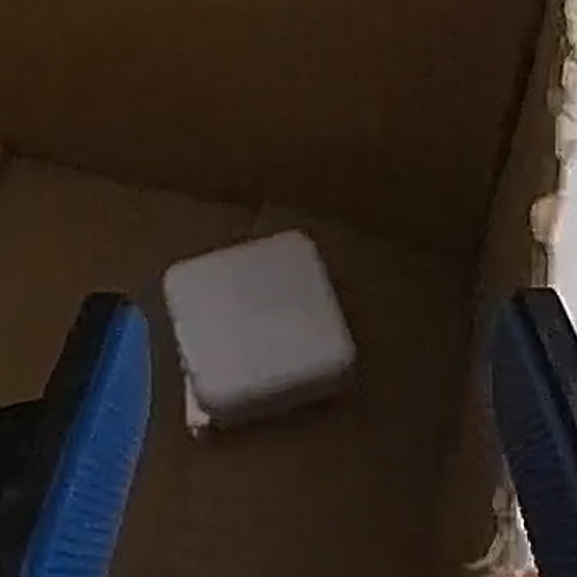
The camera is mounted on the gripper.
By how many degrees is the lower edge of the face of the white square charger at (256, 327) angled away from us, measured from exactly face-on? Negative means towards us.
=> -17
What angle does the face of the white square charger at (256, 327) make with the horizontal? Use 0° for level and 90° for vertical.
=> 4 deg
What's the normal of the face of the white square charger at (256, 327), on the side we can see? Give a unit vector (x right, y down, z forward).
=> [0.00, -0.33, -0.94]
